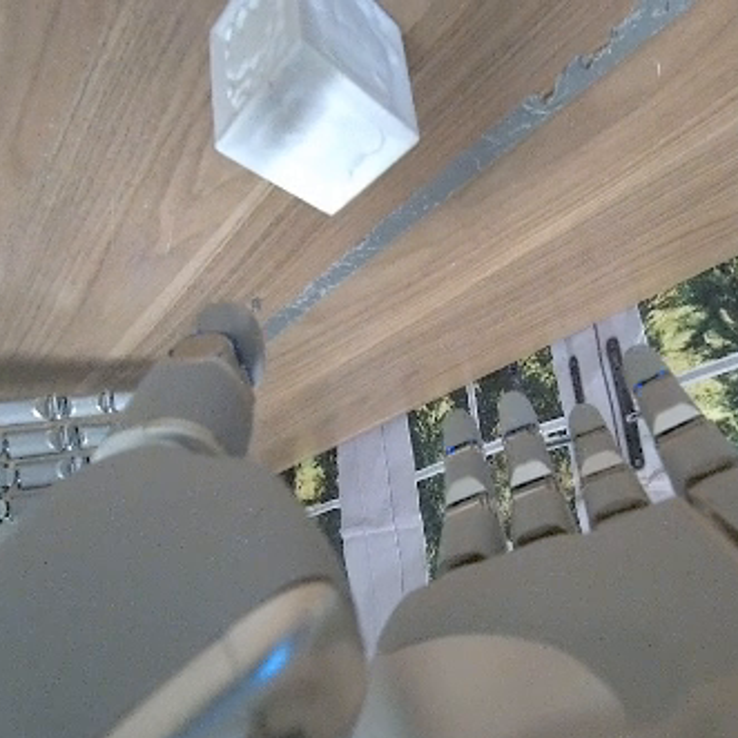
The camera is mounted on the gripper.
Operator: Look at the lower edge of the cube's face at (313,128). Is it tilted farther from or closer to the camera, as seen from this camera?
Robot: farther from the camera
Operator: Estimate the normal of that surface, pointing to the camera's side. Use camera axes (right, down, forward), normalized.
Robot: [0.08, 0.90, -0.42]
